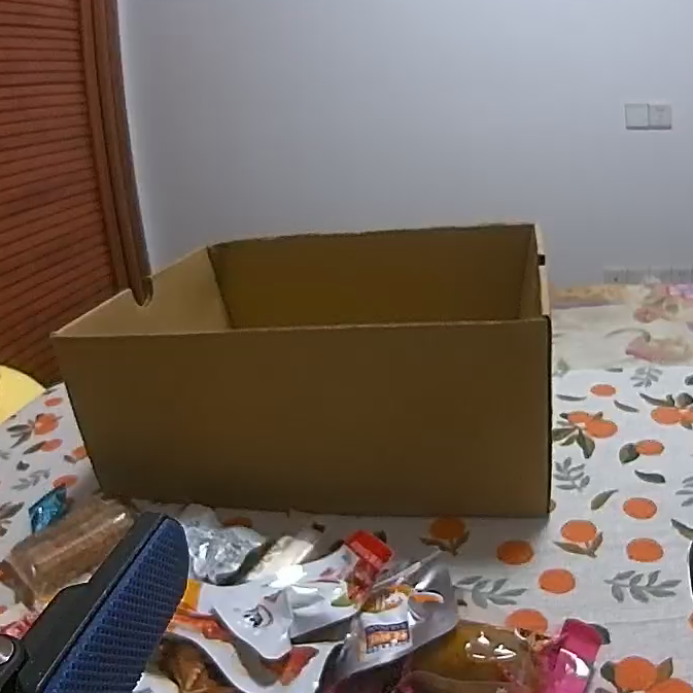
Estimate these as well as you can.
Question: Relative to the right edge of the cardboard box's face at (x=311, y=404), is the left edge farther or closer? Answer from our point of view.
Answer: farther

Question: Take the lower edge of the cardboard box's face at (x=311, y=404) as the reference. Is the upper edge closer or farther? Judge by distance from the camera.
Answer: closer

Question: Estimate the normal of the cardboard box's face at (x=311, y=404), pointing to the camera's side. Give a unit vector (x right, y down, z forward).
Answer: [-0.24, 0.43, -0.87]

